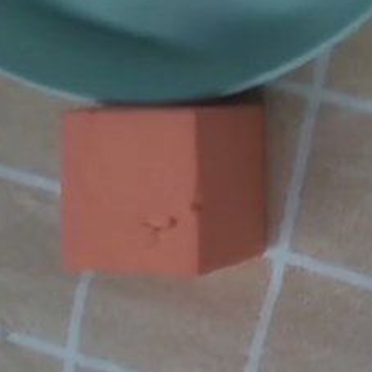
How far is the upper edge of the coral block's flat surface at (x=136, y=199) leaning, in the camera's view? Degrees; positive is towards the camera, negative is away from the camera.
7
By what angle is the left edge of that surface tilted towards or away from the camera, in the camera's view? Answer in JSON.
{"direction": "away", "degrees": 28}
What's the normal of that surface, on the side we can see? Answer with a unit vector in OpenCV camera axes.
x=-0.44, y=0.11, z=-0.89
